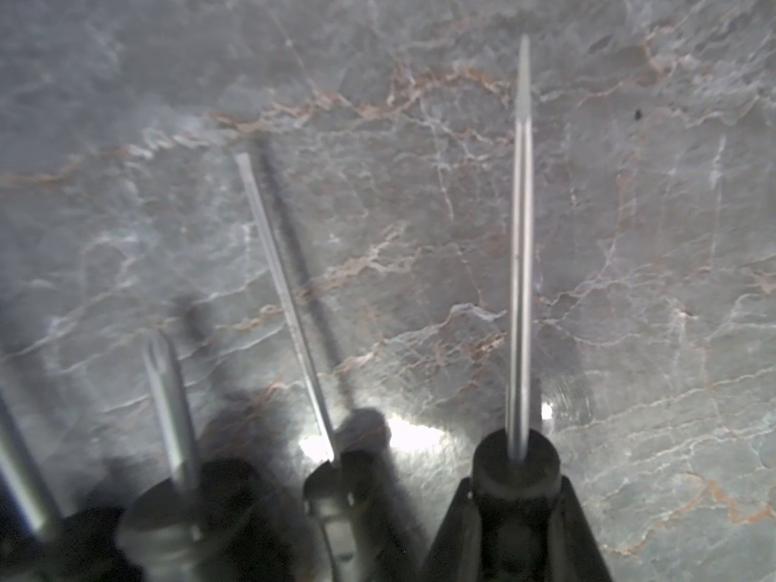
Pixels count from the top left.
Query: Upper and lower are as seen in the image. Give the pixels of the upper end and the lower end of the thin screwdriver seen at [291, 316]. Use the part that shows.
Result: [241, 153] and [336, 463]
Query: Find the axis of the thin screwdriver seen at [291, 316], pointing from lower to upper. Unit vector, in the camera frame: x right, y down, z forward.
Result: x=-0.22, y=-0.96, z=-0.20
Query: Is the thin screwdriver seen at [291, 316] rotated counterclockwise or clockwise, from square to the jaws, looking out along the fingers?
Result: Counterclockwise
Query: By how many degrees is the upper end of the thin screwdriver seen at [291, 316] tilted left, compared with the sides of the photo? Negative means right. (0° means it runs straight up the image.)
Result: 17
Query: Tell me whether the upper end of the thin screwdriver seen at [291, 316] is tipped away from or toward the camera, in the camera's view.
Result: Toward
